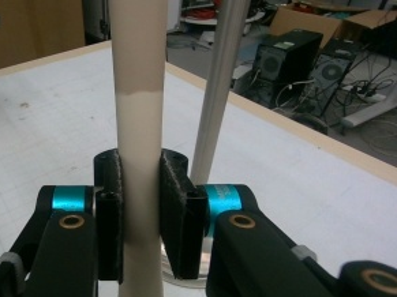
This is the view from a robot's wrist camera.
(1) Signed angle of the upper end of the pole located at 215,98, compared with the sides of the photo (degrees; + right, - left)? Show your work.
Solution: Ends: upper 236,0; lower 197,183
Result: 12
